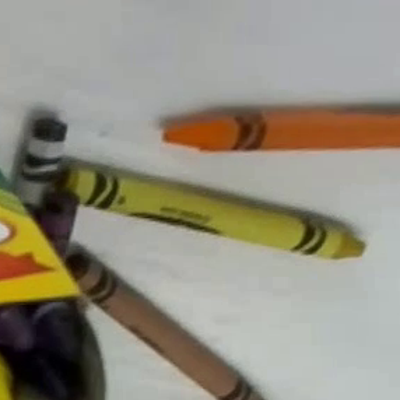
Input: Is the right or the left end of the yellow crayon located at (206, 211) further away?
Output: the right end
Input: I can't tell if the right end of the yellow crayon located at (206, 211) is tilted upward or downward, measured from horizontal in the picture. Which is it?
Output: down
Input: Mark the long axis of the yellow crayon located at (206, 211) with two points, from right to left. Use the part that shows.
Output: (365, 248) and (62, 178)
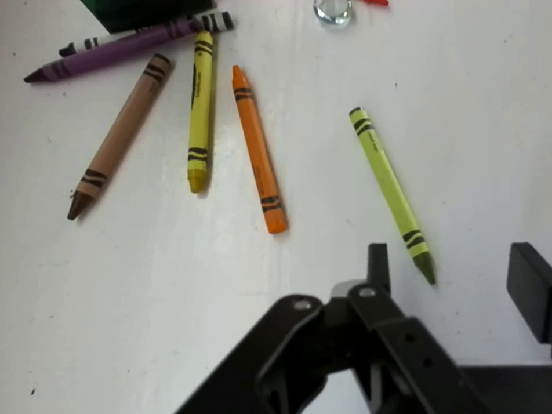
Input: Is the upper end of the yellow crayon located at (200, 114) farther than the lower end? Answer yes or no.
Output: yes
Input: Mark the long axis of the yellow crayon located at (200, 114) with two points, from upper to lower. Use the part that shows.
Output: (205, 31) and (196, 192)
